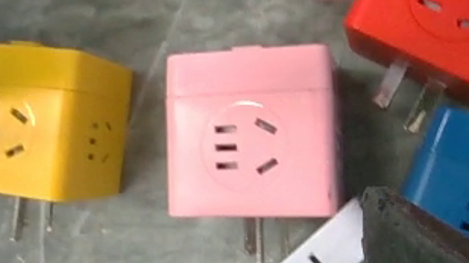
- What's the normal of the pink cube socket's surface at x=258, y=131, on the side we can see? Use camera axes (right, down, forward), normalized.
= [-0.23, -0.05, -0.97]
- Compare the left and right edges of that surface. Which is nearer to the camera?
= The right edge
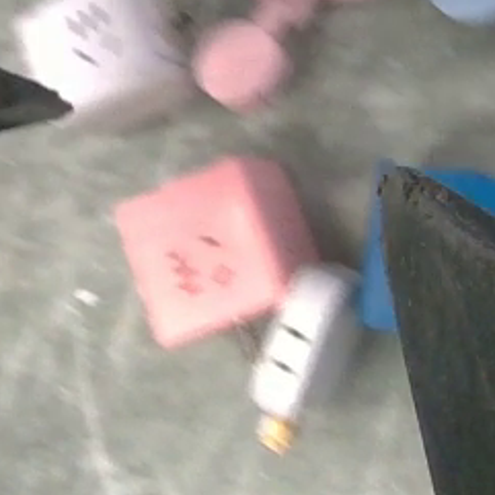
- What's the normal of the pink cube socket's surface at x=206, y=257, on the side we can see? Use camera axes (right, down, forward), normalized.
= [-0.34, 0.01, -0.94]
